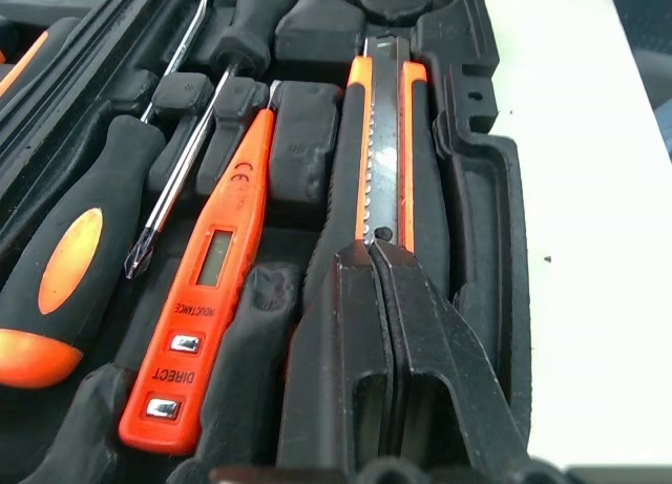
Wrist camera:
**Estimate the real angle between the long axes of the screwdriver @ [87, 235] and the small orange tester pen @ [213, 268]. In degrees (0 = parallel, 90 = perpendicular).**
5°.

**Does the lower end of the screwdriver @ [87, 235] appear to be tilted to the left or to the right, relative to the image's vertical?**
Left.

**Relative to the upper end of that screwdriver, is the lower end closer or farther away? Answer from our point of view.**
Closer.

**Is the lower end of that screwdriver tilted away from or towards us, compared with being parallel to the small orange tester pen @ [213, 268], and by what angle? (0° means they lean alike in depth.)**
Towards by 4°.

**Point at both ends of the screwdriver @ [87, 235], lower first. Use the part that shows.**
[14, 386] and [150, 103]

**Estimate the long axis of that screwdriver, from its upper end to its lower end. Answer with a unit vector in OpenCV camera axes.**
x=-0.07, y=0.84, z=-0.54

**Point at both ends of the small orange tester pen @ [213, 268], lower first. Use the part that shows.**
[149, 451] and [271, 107]

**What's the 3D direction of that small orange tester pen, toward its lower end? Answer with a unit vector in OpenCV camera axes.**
x=-0.15, y=0.84, z=-0.52

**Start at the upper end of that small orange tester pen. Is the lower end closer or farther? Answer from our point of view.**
Closer.

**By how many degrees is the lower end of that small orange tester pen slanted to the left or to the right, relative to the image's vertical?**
Left by 19°.

